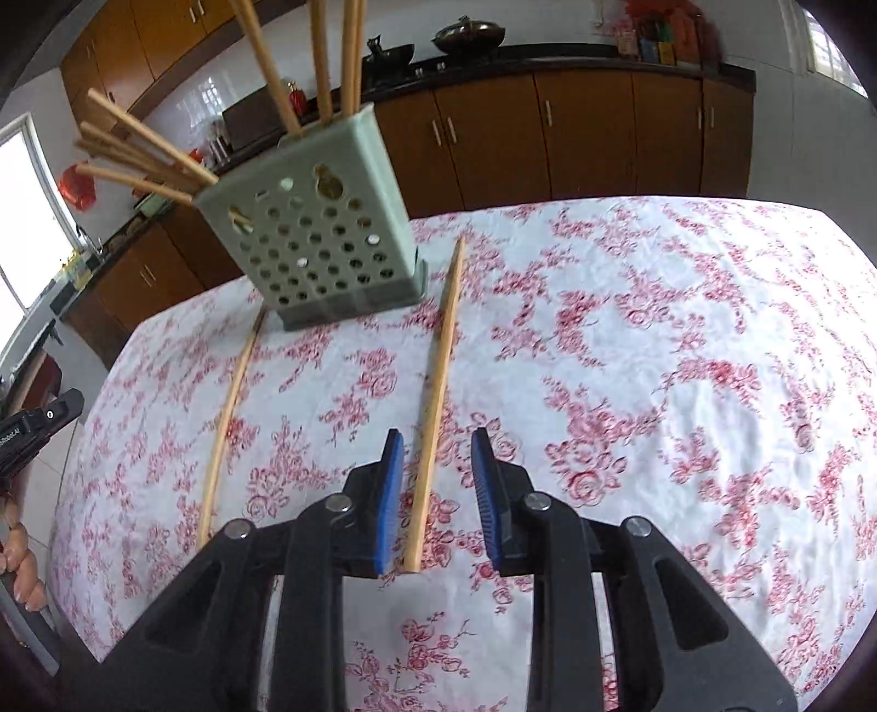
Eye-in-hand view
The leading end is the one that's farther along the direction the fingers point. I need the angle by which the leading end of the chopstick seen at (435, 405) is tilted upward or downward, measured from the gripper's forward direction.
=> 36 degrees upward.
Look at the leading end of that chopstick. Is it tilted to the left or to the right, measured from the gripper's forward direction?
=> To the right.
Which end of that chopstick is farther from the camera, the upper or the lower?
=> The upper end.
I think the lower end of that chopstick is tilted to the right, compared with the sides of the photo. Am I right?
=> Nope.
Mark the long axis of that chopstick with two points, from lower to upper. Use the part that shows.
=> (409, 571) and (461, 237)
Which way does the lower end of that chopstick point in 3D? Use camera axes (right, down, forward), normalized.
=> [-0.13, 0.77, -0.62]
